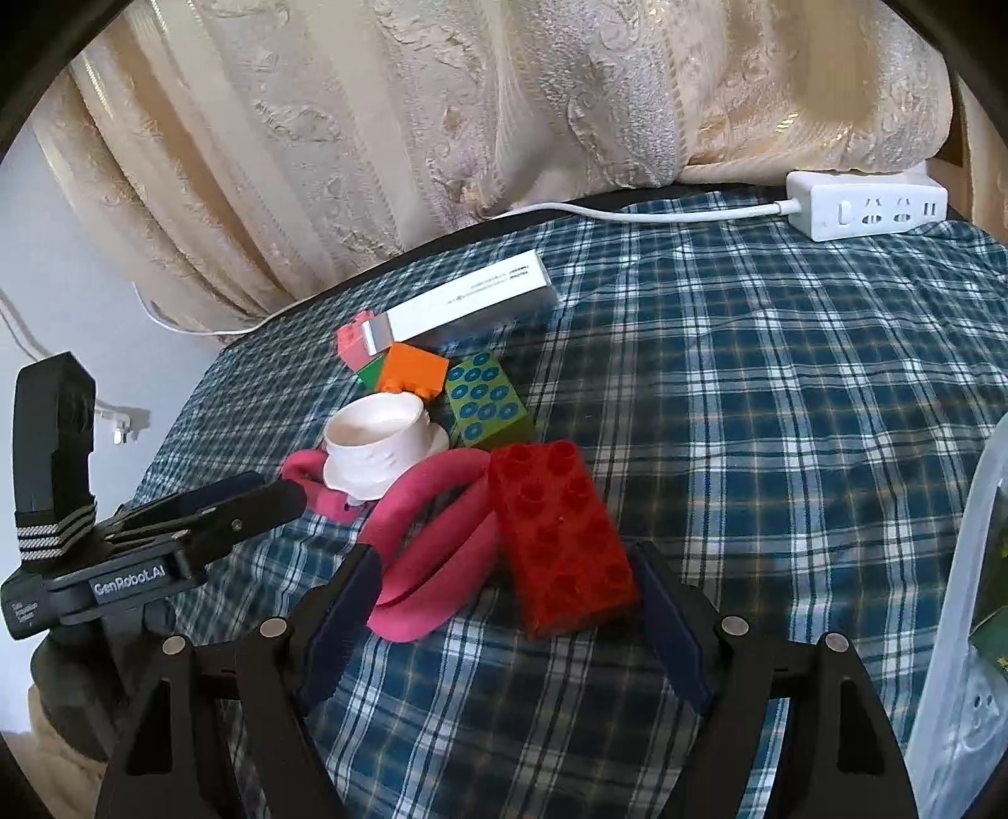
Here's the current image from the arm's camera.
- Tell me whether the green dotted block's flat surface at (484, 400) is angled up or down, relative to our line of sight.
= up
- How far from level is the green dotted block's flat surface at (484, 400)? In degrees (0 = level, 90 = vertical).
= 0 degrees
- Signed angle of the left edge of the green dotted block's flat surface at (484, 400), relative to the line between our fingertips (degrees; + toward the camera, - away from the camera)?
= -23
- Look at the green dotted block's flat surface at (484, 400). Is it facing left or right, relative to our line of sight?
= left
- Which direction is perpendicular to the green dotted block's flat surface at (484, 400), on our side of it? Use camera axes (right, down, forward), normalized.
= [-0.39, -0.63, -0.67]
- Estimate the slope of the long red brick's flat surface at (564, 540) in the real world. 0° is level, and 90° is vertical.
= 17 degrees
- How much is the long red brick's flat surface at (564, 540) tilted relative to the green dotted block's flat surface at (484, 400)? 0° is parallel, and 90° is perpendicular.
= 17 degrees
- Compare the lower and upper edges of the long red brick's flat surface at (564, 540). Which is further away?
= the upper edge
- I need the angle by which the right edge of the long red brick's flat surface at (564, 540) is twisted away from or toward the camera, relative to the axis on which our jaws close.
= toward the camera by 6 degrees
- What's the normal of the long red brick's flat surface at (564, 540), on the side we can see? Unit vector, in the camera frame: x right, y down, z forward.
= [-0.11, -0.71, -0.70]
